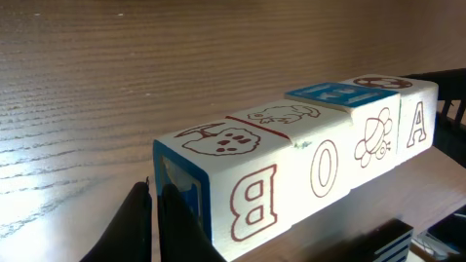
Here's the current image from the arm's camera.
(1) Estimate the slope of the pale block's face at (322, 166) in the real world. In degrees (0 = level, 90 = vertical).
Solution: 6°
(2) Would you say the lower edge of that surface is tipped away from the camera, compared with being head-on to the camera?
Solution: Yes
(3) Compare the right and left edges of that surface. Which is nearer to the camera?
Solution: The left edge
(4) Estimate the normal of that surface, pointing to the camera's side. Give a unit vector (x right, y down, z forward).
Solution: [0.66, 0.23, -0.71]
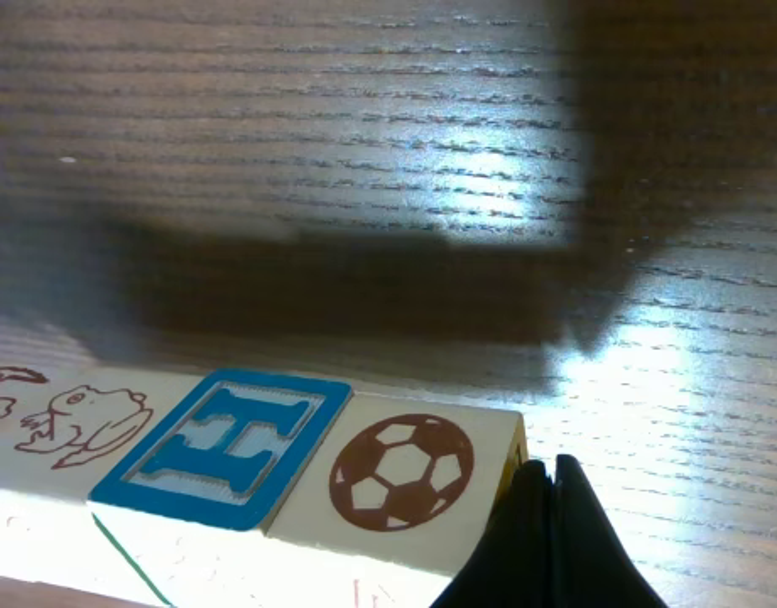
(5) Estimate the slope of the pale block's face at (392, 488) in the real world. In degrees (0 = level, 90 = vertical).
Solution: 83°
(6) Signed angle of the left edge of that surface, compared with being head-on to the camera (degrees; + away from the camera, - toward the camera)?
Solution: 17
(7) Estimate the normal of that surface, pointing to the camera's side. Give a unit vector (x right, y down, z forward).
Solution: [-0.24, -0.75, -0.62]
